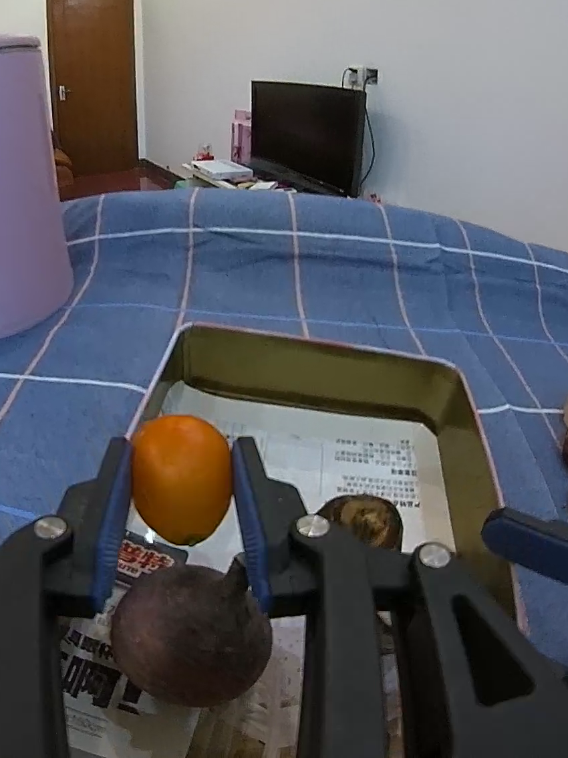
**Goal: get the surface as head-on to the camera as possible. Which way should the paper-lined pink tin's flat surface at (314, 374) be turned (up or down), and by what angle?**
turn it 41° up

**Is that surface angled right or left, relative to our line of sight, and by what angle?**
2° left

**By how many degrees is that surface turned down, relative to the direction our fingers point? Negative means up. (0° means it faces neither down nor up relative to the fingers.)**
23

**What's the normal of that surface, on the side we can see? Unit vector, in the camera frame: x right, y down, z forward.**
x=-0.09, y=0.66, z=-0.75

